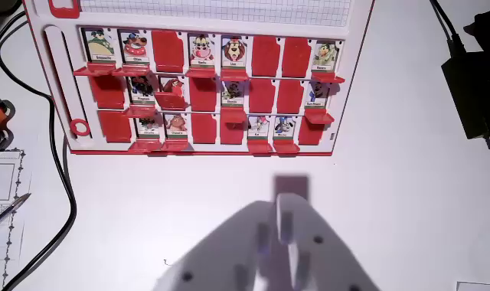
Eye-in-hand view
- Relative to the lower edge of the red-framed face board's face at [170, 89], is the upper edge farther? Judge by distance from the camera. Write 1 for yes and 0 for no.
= 0
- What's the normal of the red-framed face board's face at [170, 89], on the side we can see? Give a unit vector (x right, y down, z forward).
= x=0.11, y=0.49, z=-0.86
